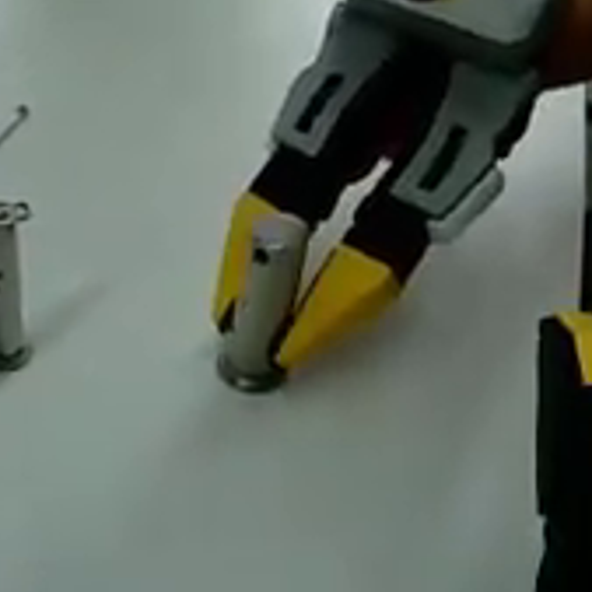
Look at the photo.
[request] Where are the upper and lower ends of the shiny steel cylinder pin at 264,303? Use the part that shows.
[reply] 288,217 and 238,390
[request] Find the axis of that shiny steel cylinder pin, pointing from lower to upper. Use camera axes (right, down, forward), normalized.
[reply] (0.23, -0.77, -0.59)
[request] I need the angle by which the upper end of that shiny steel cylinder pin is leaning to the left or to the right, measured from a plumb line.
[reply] 4° right
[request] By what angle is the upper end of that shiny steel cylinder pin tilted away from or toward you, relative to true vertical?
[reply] 3° away
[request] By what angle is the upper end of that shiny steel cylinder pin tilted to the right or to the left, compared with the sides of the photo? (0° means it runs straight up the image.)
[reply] 16° right
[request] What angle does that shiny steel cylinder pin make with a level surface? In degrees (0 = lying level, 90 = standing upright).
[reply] 85°
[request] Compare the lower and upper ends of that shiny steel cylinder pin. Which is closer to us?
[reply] Upper
